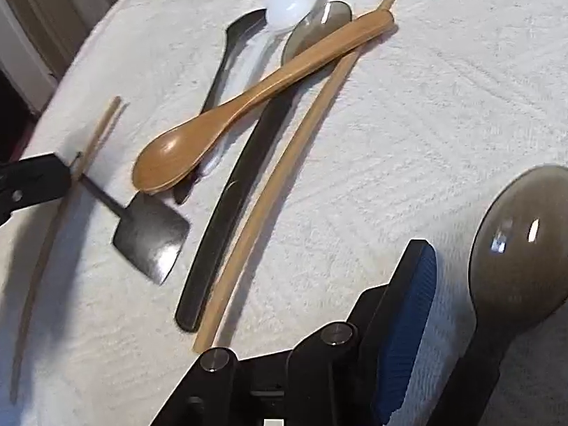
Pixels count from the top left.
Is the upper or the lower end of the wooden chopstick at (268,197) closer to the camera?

Lower.

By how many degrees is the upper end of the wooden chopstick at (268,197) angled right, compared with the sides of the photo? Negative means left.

28

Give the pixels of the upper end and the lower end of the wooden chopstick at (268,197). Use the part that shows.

(358,48) and (198,354)

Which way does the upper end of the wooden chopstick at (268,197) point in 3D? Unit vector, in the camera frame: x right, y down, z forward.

x=0.45, y=-0.84, z=0.30

